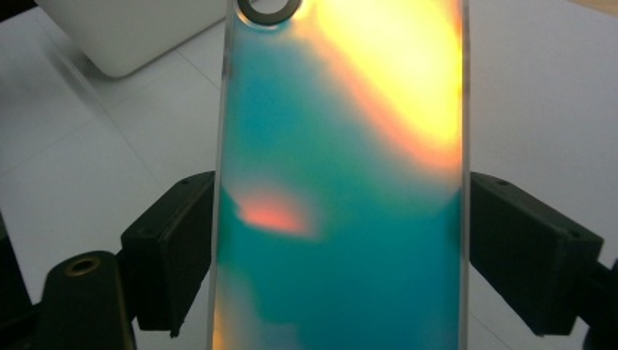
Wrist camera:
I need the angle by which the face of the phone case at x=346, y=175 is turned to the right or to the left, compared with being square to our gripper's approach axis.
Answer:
left by 1 deg
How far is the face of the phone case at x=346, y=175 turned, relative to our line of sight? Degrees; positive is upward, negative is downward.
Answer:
4
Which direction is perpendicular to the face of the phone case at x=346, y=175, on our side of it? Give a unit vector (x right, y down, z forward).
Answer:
[-0.01, -0.08, -1.00]
